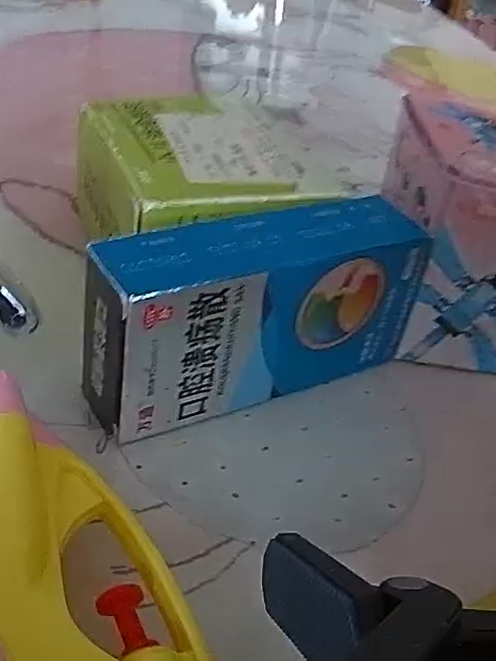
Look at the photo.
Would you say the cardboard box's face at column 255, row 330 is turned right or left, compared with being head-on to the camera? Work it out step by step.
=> Normal (right, down, forward): x=0.52, y=0.54, z=-0.66
Result: right
